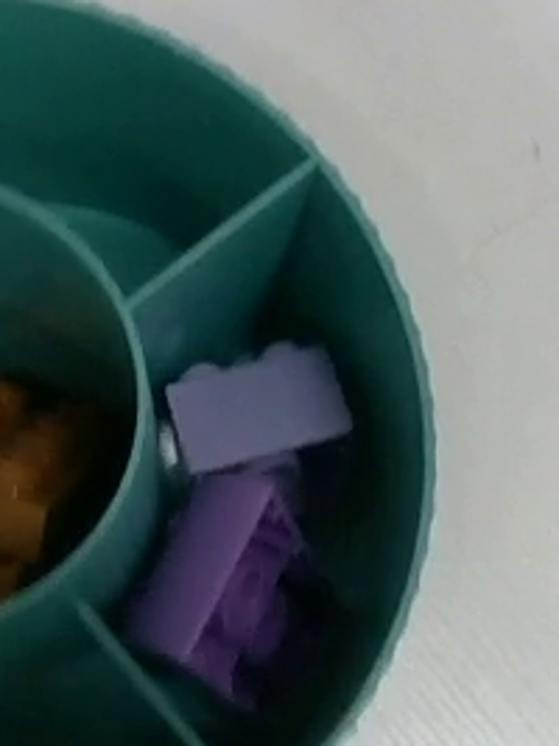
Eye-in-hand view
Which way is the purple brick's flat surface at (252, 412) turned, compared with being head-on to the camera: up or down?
Up

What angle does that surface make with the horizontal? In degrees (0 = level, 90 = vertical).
13°

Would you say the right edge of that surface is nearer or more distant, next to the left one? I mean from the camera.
More distant

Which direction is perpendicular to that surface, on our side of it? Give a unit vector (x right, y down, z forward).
[0.23, -0.43, -0.87]

